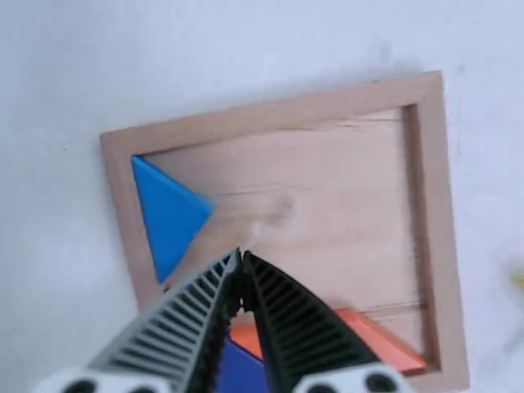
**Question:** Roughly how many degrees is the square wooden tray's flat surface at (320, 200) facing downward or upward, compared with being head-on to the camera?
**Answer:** downward by 9°

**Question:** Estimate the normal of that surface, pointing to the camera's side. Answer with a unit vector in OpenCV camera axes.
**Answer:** (-0.01, 0.14, -0.99)

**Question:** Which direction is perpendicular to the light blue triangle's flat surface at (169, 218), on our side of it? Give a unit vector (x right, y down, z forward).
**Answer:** (-0.08, 0.18, -0.98)

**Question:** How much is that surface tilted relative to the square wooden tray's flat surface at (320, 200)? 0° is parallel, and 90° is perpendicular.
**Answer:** 4°

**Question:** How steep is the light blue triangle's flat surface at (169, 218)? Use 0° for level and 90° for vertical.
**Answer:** 4°

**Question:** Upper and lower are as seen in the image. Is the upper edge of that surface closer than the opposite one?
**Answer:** yes

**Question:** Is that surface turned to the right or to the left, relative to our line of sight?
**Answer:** to the left

